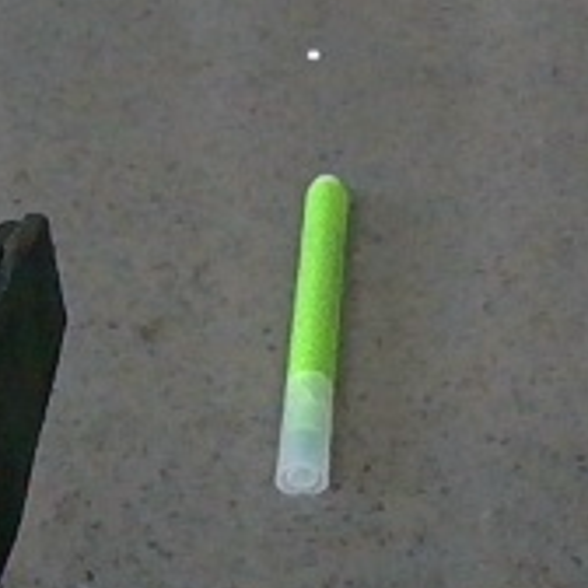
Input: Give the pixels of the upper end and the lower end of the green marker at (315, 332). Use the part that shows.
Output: (331, 176) and (298, 495)
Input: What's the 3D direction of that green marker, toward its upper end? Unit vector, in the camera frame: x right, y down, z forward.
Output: (0.08, -0.70, 0.71)
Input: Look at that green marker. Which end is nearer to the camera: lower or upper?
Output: lower
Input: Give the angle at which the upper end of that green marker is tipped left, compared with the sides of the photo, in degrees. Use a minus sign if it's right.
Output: -6
